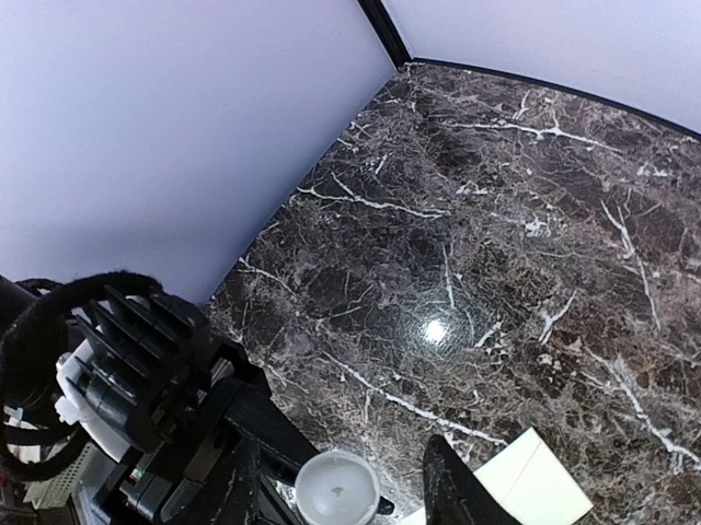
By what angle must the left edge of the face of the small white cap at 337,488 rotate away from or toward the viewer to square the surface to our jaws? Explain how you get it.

Normal (right, down, forward): (0.06, -0.69, -0.72)
Line between the fingertips: (1.00, -0.01, 0.02)
Result: Turn it 3 deg away from the viewer.

